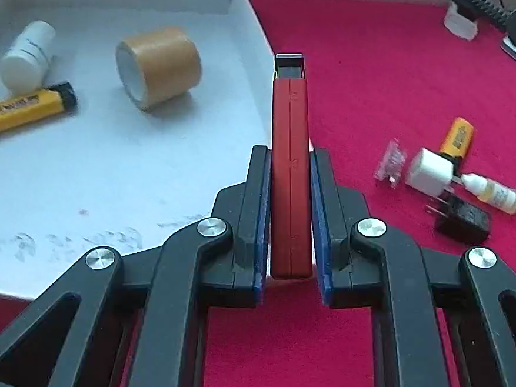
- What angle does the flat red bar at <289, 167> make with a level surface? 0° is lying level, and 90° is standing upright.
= 15°
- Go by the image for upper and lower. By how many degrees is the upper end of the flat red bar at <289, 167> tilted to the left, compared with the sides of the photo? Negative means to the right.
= 1
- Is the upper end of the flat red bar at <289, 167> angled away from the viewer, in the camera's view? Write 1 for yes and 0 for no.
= 1
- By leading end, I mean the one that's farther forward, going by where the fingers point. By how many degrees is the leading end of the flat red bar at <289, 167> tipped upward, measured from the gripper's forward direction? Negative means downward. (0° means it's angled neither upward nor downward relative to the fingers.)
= 38
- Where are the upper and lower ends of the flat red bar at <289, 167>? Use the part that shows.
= <288, 53> and <290, 279>
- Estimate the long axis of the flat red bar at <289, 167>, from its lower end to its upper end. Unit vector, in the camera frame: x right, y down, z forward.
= x=0.03, y=-0.95, z=0.31
